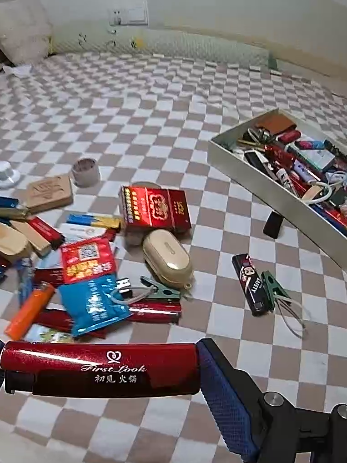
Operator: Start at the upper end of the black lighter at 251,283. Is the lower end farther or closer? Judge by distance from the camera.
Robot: closer
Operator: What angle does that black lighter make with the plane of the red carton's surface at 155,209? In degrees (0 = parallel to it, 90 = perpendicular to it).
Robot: 23°
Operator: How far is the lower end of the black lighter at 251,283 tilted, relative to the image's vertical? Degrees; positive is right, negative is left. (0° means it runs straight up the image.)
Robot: 24
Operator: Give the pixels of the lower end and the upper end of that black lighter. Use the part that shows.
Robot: 263,313 and 237,254
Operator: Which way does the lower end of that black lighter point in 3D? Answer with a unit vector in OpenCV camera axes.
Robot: [0.28, 0.72, -0.63]
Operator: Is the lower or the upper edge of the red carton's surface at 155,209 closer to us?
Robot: lower
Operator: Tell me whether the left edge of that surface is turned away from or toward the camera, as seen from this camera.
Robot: toward
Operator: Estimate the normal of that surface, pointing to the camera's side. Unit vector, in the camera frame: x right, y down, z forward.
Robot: [0.41, -0.36, -0.84]
